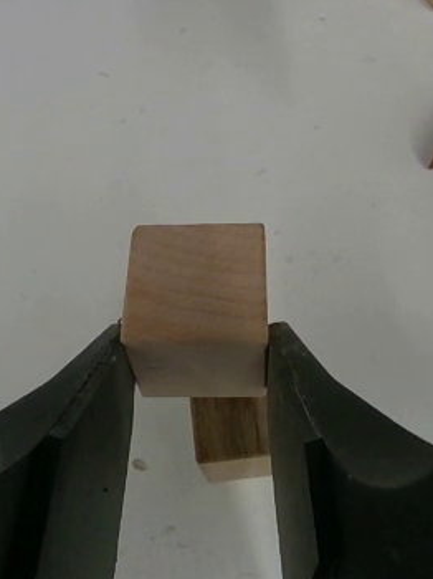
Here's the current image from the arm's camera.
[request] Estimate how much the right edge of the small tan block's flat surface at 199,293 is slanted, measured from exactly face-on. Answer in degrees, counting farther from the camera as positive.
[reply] -6
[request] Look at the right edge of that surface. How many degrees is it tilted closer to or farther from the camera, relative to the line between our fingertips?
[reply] Closer by 3°
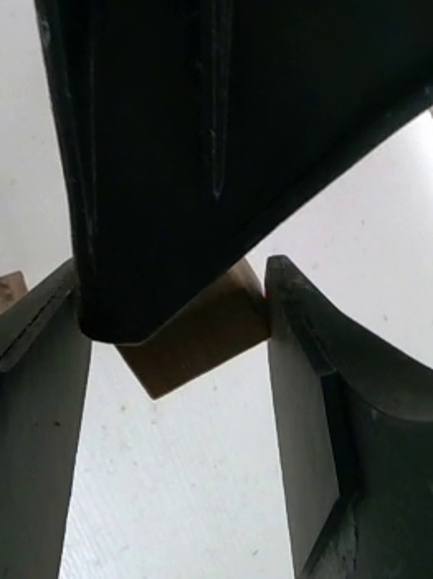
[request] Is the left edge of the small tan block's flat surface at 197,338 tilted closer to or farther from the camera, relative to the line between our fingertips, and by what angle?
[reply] 0°
